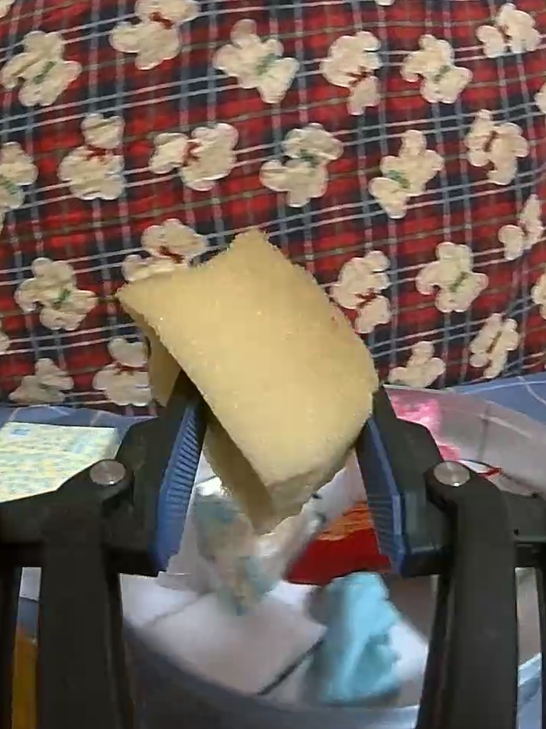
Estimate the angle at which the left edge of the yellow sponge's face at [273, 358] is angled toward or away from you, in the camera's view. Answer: Toward me by 7 degrees
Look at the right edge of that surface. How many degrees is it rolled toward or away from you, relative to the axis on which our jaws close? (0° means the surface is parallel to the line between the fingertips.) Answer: Away from me by 6 degrees
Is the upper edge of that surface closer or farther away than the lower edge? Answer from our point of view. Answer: Farther away
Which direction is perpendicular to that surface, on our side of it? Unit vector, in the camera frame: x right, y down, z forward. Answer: x=0.10, y=-0.42, z=-0.90
